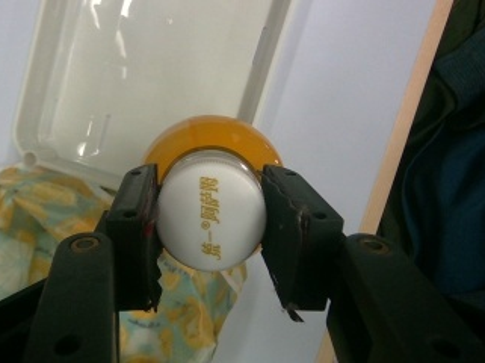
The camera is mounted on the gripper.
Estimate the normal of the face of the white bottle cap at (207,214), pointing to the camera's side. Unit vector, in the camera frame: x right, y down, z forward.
[0.11, 0.21, -0.97]

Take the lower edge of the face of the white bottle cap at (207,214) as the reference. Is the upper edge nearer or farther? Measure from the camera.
Nearer

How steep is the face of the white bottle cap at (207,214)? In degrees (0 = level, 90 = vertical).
5°

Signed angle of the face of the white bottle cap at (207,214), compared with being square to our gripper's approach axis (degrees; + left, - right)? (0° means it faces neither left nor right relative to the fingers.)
4

